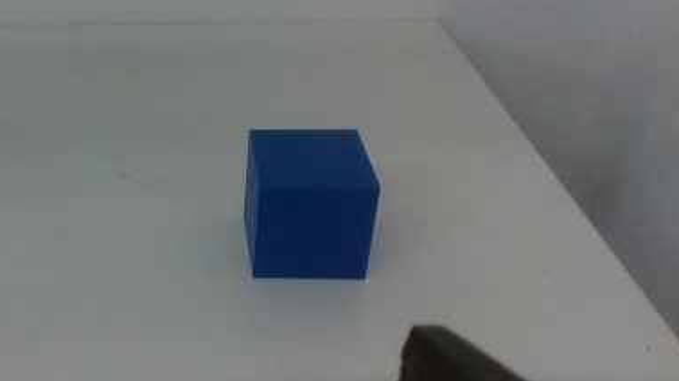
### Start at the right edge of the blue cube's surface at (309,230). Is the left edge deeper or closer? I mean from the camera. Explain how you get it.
Normal (right, down, forward): [0.16, 0.59, -0.79]
Result: Closer.

